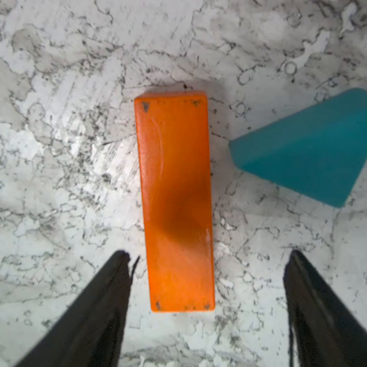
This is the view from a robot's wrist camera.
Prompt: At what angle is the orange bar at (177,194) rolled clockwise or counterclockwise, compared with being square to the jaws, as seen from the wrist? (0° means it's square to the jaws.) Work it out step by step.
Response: Ends: upper (171,92); lower (185,315)
Axis, lower to upper (right, down, forward): x=-0.07, y=-0.92, z=-0.39
Fingers: x=0.09, y=-0.64, z=0.77
Result: counterclockwise by 3 degrees

